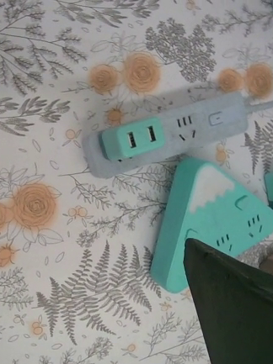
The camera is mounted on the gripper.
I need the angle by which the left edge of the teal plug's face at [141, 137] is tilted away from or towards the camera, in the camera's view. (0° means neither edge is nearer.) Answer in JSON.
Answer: {"direction": "towards", "degrees": 25}
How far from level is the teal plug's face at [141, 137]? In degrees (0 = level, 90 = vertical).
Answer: 1°
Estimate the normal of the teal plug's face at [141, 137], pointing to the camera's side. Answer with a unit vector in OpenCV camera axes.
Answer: (0.41, 0.02, -0.91)
